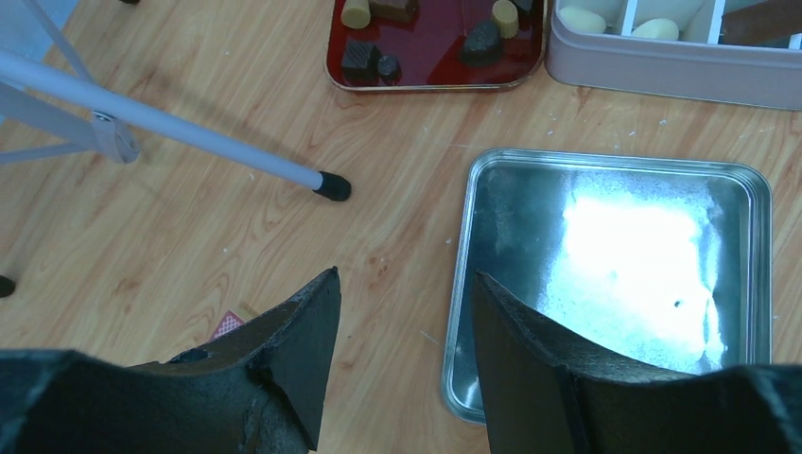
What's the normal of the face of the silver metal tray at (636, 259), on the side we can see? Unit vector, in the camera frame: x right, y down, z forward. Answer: (-0.23, -0.17, -0.96)
